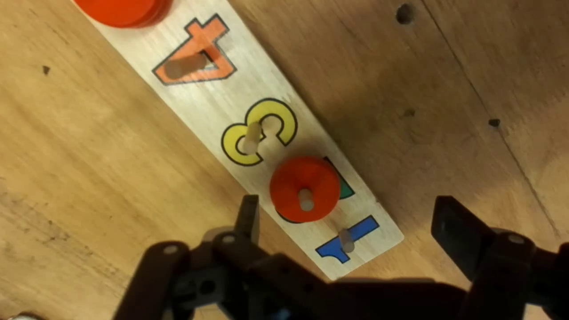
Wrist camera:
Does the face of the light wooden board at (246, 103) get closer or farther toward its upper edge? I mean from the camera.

Closer.

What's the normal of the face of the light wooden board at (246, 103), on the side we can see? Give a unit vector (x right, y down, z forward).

[0.00, 0.38, -0.92]

